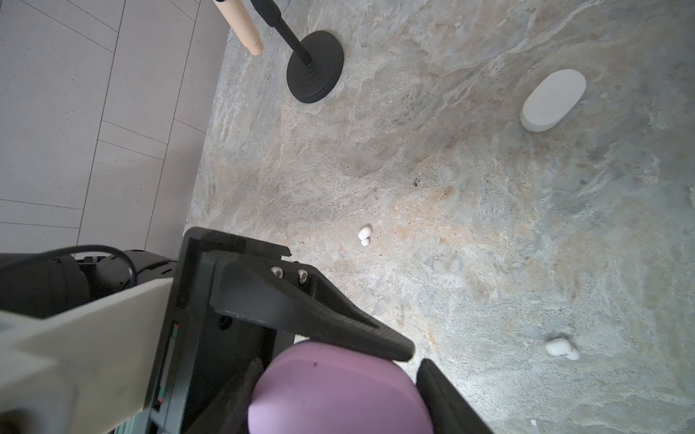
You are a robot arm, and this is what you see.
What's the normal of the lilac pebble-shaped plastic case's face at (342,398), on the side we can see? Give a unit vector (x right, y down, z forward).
x=-0.07, y=-0.30, z=-0.95
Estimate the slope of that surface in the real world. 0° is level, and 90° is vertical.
24°
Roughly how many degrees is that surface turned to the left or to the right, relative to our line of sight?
Left by 5°
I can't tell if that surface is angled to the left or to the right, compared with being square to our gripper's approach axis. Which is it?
Left
